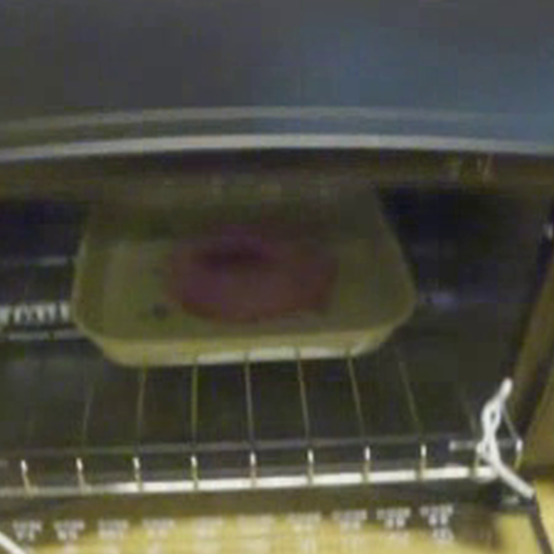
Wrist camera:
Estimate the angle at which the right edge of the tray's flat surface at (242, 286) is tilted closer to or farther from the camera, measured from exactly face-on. 4 degrees closer to the camera.
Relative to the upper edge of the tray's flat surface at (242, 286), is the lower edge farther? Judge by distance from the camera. No.
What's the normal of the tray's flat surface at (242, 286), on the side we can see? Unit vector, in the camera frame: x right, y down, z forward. (-0.02, -0.53, -0.85)
